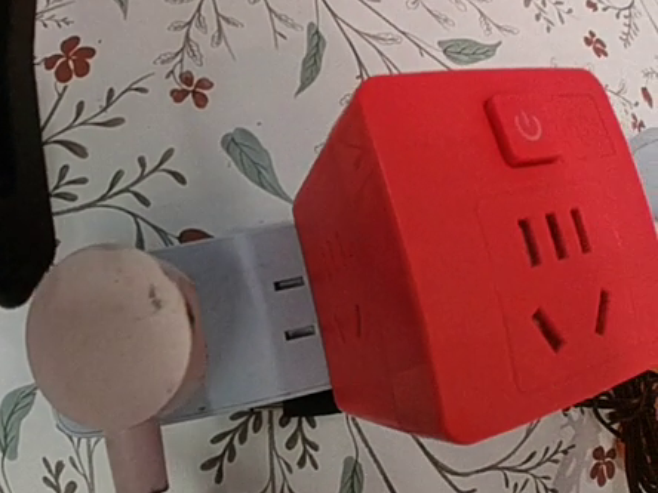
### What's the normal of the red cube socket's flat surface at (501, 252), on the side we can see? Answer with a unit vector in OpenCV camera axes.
(0.25, -0.24, -0.94)

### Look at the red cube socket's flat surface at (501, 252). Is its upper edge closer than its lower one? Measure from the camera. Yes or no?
no

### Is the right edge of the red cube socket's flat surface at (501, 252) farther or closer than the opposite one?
farther

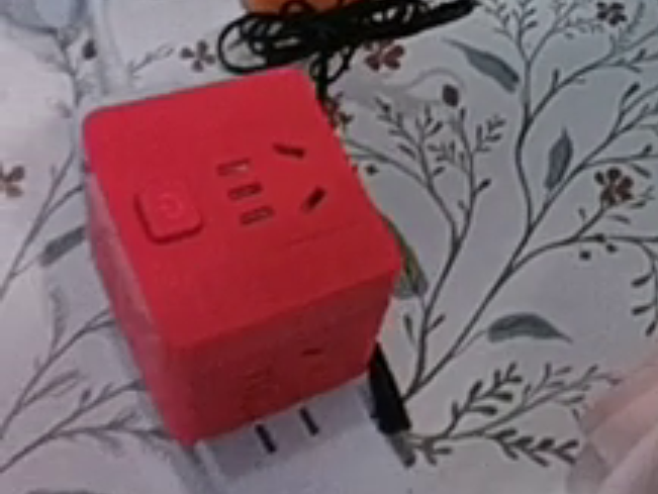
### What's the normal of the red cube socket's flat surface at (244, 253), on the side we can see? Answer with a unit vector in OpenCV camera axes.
(0.13, -0.49, -0.86)

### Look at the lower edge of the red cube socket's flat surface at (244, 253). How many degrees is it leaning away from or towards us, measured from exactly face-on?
towards by 29 degrees

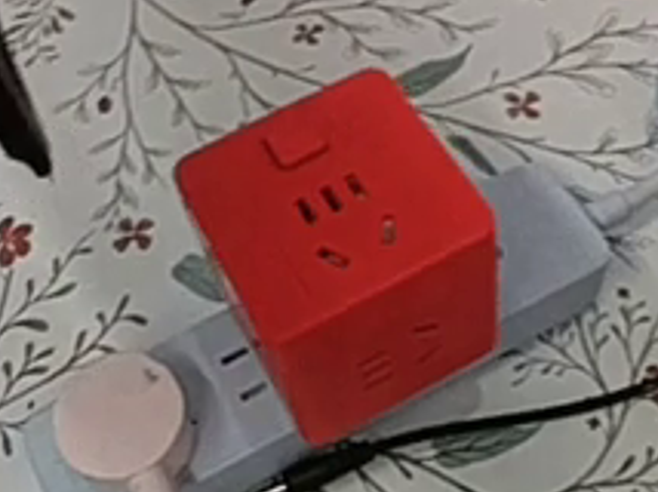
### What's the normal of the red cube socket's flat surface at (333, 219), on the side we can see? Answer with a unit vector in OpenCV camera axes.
(-0.13, -0.54, -0.83)

